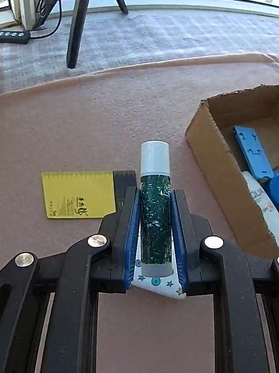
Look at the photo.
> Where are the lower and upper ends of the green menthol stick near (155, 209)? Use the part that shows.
(157, 277) and (153, 141)
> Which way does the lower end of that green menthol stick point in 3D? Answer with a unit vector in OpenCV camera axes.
x=0.01, y=0.98, z=-0.19
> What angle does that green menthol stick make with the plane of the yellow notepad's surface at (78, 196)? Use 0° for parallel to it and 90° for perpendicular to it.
11°.
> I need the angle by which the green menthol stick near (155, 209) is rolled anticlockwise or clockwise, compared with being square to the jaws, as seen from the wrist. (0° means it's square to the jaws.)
2° anticlockwise.
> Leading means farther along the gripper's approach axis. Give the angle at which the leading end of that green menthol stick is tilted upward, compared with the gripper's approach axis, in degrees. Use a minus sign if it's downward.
51
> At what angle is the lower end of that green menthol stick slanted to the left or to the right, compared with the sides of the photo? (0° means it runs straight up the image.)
2° right.
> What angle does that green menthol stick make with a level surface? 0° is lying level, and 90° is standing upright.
10°.
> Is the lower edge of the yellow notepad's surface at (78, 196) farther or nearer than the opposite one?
Nearer.
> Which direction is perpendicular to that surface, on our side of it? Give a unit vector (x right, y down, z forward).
x=0.14, y=-0.37, z=-0.92
